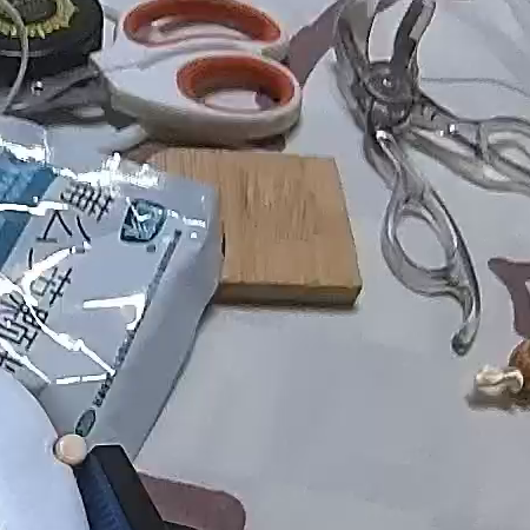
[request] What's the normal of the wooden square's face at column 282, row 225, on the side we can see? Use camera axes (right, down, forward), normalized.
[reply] x=0.21, y=-0.58, z=-0.79
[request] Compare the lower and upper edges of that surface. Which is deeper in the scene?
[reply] upper
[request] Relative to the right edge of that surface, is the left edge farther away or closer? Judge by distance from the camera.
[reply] closer
